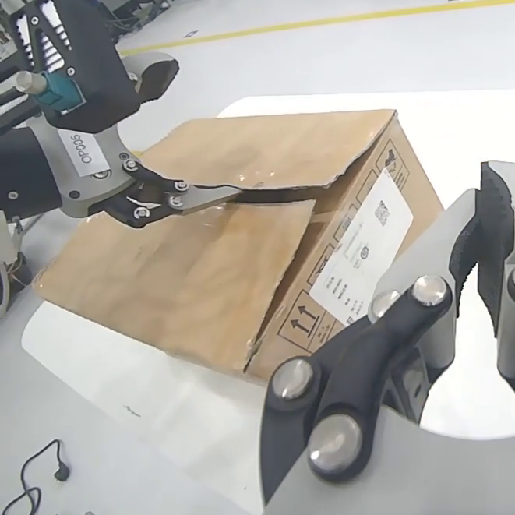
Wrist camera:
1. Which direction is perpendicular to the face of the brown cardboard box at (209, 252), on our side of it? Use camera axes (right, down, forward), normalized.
[-0.65, -0.45, -0.61]
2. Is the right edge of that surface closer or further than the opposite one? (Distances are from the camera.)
closer
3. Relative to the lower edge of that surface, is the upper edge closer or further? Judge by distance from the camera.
further
